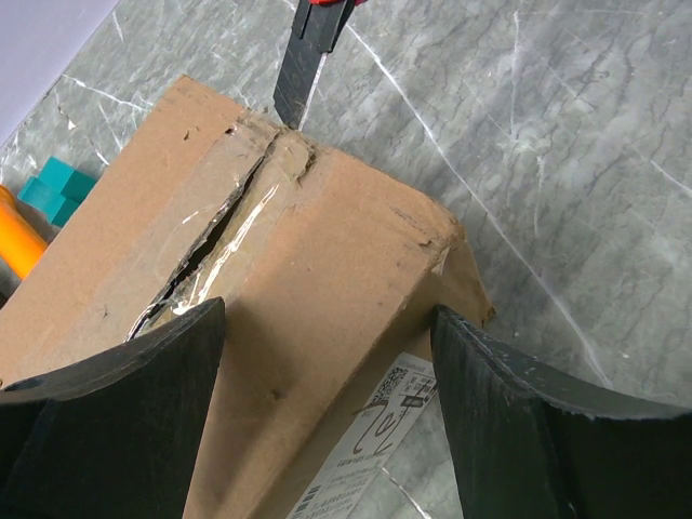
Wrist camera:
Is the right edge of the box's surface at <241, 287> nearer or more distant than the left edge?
Nearer.
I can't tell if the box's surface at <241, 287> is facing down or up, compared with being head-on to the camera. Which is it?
Up.
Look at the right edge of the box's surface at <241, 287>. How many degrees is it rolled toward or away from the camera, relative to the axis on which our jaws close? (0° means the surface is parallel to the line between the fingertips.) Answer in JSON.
{"direction": "toward", "degrees": 22}
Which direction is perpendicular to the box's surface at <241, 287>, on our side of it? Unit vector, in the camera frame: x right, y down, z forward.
(-0.37, -0.33, -0.87)
